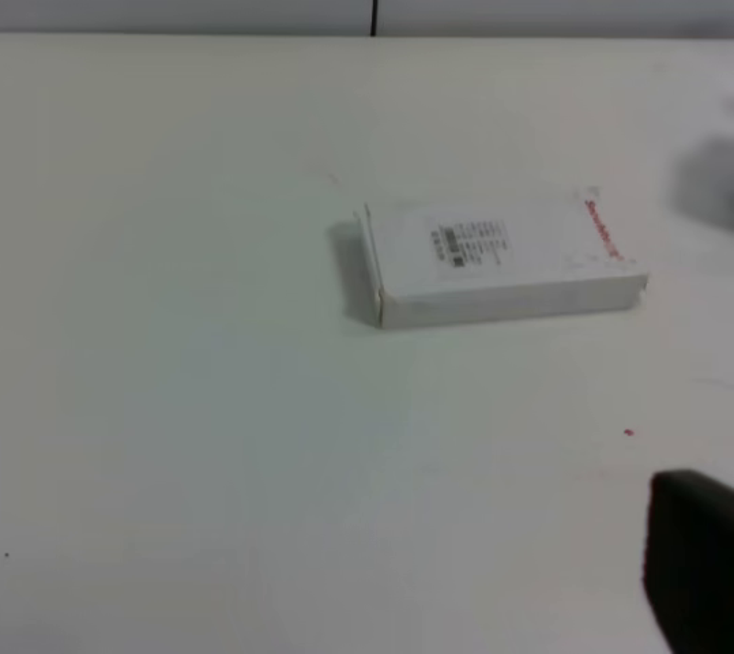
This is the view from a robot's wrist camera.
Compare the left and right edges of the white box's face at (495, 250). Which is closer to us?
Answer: The left edge
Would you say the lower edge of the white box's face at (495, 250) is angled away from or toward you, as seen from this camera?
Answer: Toward me
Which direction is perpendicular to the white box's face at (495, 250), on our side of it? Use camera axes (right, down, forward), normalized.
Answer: [0.10, -0.66, -0.75]
